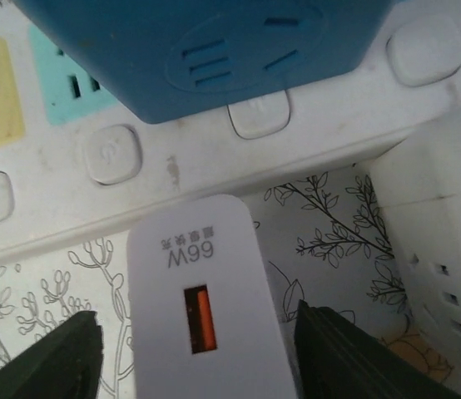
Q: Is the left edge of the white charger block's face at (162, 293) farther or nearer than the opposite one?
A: Farther.
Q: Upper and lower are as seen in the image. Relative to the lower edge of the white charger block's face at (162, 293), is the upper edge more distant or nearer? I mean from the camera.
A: More distant.
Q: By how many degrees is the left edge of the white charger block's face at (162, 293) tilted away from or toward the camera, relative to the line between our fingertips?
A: Away from the camera by 14°.
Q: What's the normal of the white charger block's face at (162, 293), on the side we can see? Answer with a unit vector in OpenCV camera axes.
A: (-0.20, -0.37, -0.91)
